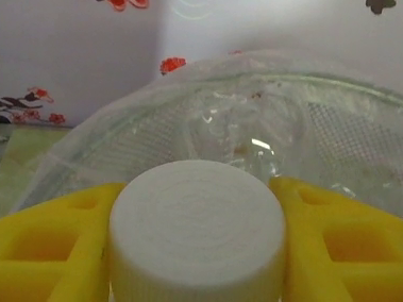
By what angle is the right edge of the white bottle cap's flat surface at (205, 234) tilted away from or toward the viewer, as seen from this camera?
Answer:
Away by 4 deg.
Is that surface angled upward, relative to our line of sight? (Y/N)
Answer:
Y
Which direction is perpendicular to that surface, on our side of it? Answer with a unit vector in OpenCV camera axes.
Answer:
x=0.05, y=-0.73, z=-0.69
